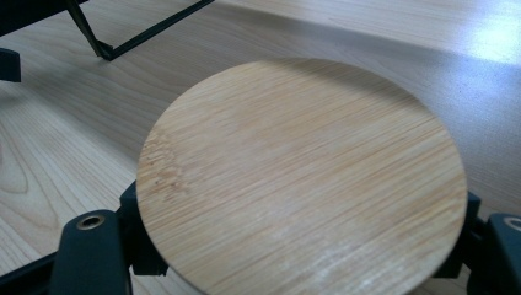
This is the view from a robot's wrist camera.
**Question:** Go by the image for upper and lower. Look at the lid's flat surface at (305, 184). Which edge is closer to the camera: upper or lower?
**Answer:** Lower.

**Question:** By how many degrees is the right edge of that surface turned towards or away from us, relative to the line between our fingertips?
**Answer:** 5° towards.

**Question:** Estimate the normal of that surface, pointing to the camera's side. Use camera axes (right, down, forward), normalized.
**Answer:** x=-0.08, y=-0.62, z=-0.78

